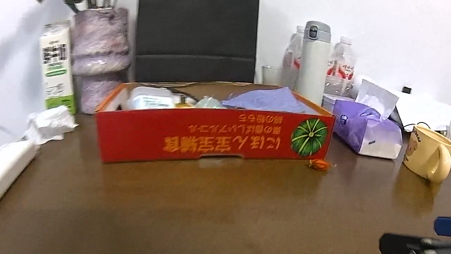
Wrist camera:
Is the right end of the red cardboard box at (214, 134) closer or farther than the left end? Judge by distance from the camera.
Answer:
farther
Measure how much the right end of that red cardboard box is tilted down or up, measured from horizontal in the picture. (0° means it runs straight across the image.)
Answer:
0 degrees
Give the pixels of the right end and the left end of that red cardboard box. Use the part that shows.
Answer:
(333, 138) and (96, 138)
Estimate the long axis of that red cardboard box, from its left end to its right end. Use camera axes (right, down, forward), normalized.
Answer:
[0.98, 0.01, 0.19]
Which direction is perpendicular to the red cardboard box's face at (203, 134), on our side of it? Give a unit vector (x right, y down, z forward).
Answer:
[0.18, 0.38, -0.91]
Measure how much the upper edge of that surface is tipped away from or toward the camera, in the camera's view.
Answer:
24 degrees toward the camera
